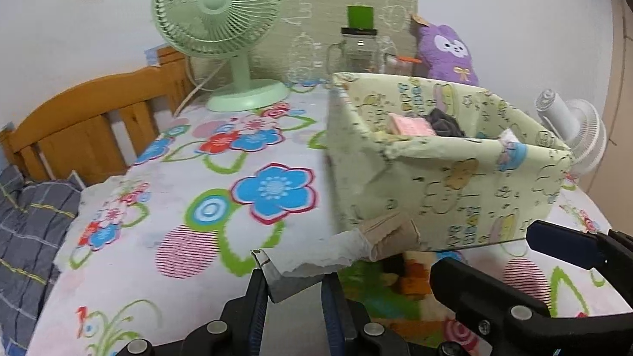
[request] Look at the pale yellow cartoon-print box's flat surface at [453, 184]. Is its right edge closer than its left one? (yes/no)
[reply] no
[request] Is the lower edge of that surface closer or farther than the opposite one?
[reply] farther
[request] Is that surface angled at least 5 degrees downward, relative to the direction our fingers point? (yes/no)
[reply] yes
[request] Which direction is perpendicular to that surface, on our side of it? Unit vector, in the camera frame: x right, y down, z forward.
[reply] (0.11, 0.58, -0.80)
